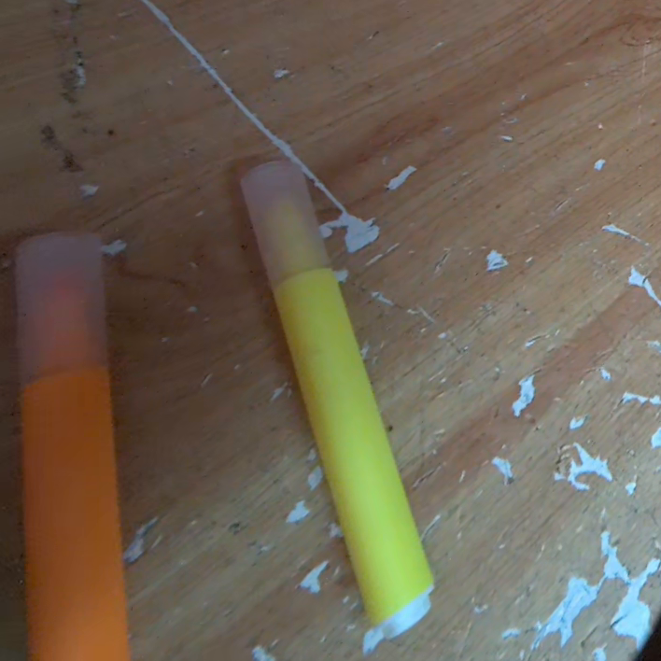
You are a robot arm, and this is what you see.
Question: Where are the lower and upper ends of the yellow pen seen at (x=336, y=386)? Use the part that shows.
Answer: (x=407, y=629) and (x=271, y=162)

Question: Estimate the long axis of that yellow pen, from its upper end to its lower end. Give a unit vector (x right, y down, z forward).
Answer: (0.33, 0.93, -0.16)

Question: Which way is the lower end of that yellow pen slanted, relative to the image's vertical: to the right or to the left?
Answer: Right.

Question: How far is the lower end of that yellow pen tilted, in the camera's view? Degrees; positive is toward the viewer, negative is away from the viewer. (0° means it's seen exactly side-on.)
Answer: 6

